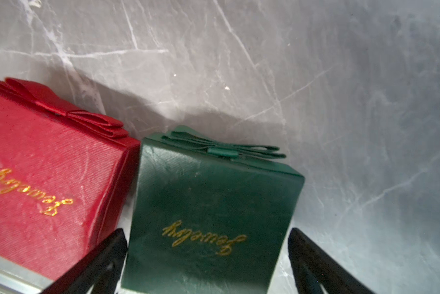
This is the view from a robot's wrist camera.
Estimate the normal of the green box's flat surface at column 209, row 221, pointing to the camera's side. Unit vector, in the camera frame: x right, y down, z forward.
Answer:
[0.05, 0.17, -0.98]
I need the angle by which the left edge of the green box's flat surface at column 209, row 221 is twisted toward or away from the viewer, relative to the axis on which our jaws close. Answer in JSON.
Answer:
{"direction": "away", "degrees": 1}
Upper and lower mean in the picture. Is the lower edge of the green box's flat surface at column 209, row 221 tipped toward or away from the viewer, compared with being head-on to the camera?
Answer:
away
